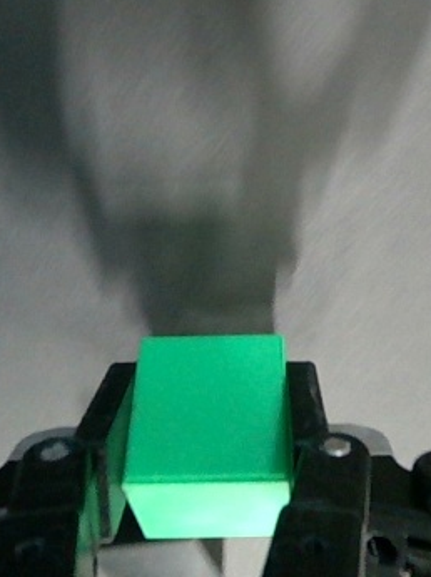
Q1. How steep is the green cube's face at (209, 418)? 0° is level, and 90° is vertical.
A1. 86 degrees.

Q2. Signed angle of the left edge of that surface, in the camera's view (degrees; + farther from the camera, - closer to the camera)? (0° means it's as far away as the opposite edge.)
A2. 6

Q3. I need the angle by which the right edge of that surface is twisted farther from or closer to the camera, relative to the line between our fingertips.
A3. 1 degree closer.

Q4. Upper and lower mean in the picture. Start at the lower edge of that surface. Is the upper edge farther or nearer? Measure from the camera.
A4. Farther.

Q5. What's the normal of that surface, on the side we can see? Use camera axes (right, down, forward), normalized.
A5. [-0.08, -0.63, -0.78]

